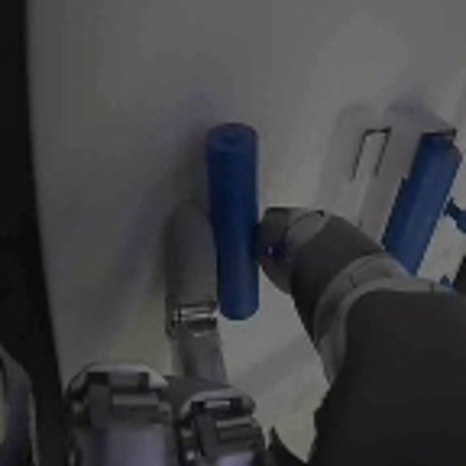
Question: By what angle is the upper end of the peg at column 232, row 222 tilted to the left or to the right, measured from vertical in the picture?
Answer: 6° left

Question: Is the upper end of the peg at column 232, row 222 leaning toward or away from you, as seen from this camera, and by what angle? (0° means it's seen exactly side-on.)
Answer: 37° toward

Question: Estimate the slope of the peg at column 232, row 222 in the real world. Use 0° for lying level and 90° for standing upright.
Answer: 4°

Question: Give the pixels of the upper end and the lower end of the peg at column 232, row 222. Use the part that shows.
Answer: column 223, row 124 and column 242, row 319

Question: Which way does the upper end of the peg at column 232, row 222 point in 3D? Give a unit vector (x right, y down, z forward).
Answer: (-0.10, -0.80, -0.59)

